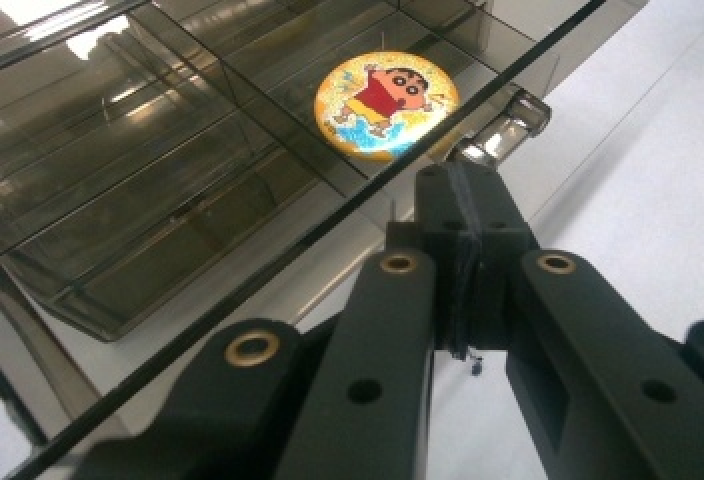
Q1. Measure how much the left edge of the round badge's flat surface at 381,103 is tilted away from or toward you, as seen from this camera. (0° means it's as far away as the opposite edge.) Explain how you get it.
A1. Normal (right, down, forward): x=-0.12, y=-0.46, z=-0.88
Result: away from me by 4 degrees

